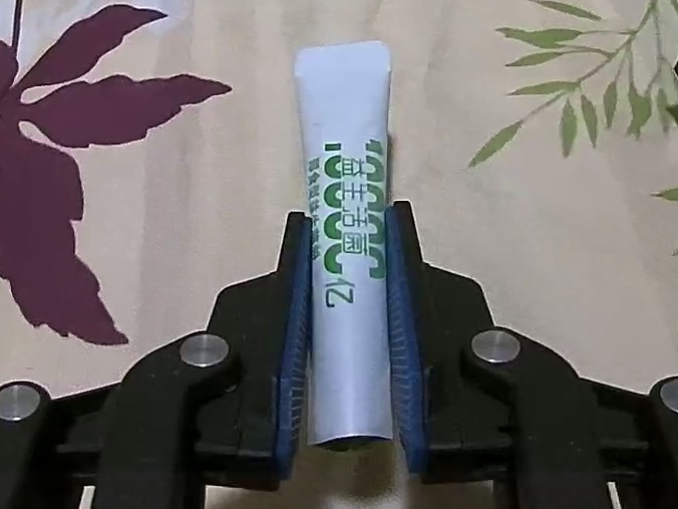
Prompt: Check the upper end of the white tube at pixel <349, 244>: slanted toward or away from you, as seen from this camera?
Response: Away from me.

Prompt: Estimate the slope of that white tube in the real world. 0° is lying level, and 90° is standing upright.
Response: 4°.

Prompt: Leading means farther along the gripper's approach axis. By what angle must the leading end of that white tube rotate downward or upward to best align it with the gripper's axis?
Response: Turn it downward by 37°.

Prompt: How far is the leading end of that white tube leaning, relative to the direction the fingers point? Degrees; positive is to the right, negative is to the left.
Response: 0

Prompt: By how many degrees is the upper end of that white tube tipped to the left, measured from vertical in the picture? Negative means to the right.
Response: 1

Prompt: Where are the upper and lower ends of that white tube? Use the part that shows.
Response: <347, 42> and <351, 443>

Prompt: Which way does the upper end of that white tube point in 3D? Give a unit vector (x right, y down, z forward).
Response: [0.00, -0.93, 0.37]

